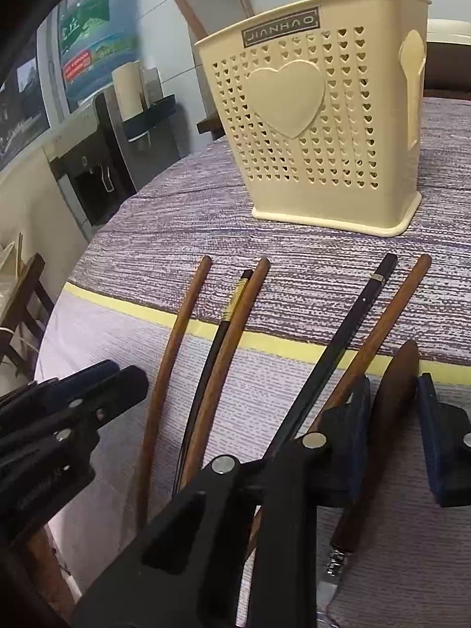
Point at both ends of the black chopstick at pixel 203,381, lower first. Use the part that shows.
175,497 and 249,268
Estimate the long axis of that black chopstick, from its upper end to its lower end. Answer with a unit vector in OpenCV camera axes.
(-0.35, 0.81, -0.47)
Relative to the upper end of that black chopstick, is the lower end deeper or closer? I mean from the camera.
closer
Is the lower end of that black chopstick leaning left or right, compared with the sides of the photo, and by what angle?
left by 18°
